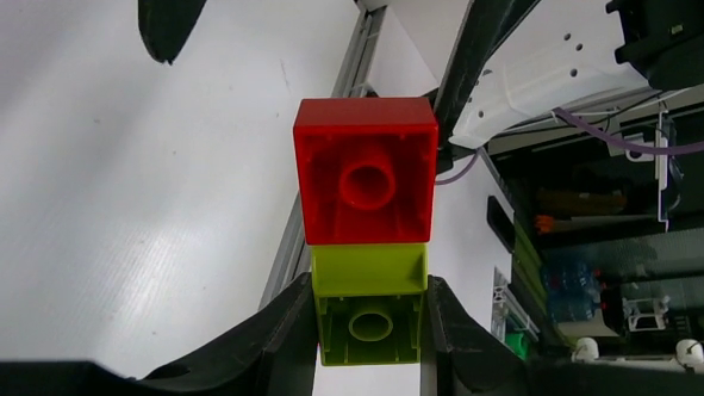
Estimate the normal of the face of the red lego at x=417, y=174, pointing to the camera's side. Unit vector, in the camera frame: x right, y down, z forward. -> [-0.04, 0.49, -0.87]
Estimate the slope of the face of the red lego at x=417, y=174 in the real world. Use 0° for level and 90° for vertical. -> 68 deg
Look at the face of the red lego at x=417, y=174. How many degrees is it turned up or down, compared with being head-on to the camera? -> 26 deg down
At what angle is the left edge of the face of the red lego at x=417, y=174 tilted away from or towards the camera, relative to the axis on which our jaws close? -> 1 deg towards
